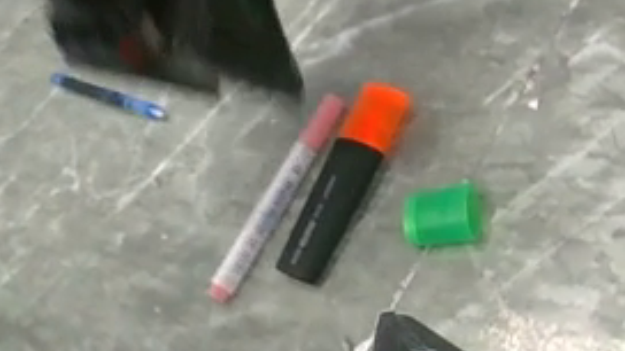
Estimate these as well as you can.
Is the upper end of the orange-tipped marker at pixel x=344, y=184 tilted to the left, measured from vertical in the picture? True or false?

false

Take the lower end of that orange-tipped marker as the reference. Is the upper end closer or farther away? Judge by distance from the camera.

farther away

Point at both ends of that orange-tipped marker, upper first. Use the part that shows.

x=393, y=86 and x=296, y=279

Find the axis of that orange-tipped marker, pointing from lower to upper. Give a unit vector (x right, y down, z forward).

x=0.44, y=-0.88, z=0.18

